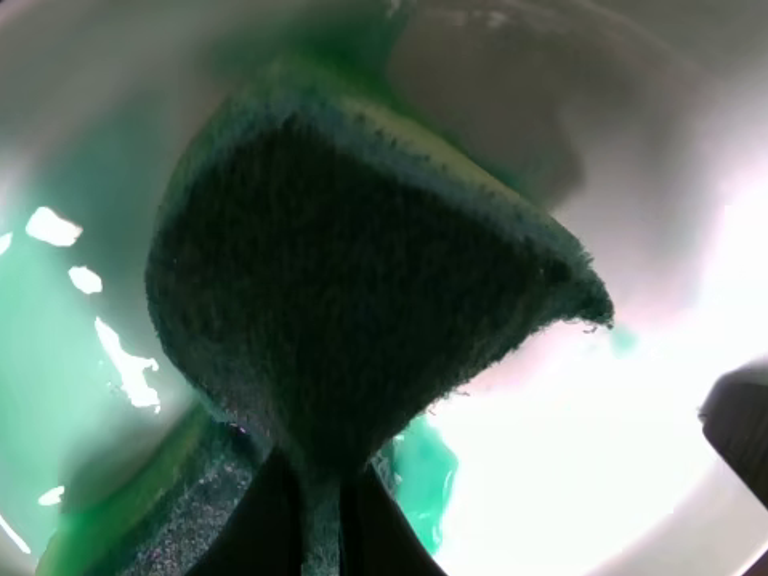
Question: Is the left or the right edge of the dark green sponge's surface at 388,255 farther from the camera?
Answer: Right

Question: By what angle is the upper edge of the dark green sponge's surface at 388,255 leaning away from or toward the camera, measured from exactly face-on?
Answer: 2° toward

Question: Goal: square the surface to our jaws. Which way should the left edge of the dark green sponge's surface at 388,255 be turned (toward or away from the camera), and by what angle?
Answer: Turn it 10° away from the camera

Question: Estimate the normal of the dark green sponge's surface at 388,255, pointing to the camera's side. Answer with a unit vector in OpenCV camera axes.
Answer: [0.30, 0.09, -0.95]

